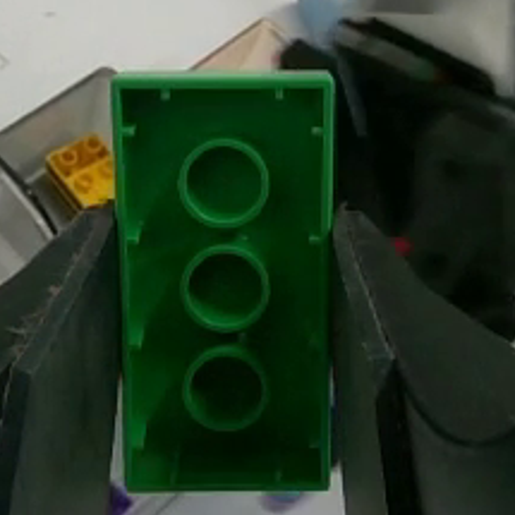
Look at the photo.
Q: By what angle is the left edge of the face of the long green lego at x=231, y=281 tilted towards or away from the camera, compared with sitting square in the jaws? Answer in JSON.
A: {"direction": "towards", "degrees": 1}
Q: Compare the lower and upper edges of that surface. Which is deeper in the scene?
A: The lower edge
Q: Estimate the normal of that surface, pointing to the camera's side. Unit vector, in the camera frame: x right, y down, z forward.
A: x=0.02, y=0.30, z=-0.95
